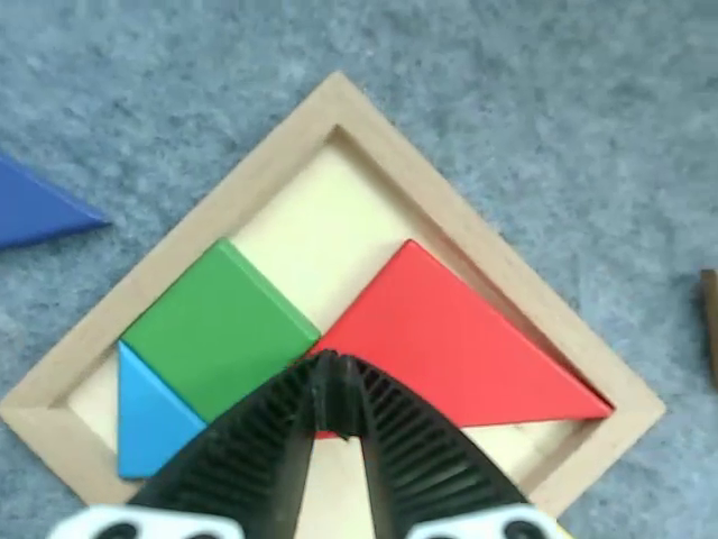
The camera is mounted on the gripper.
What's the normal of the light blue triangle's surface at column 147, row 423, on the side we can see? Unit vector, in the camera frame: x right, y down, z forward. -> x=-0.01, y=0.02, z=-1.00
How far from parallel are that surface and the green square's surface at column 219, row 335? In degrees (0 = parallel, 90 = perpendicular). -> 2 degrees
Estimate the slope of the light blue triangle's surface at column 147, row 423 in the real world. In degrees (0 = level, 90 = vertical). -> 2 degrees
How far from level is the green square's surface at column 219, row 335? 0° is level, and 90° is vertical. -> 3 degrees
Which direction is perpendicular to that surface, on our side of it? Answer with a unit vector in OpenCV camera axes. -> x=-0.04, y=0.02, z=-1.00
